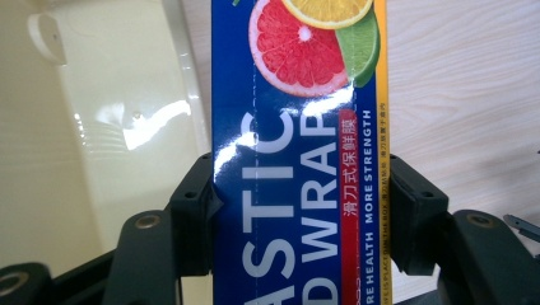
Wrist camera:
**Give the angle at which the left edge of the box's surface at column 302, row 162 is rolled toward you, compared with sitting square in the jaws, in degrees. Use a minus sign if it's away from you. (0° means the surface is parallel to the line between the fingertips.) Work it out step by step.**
Normal (right, down, forward): [0.04, -0.03, -1.00]
Line between the fingertips: [1.00, 0.00, 0.00]
Result: 2

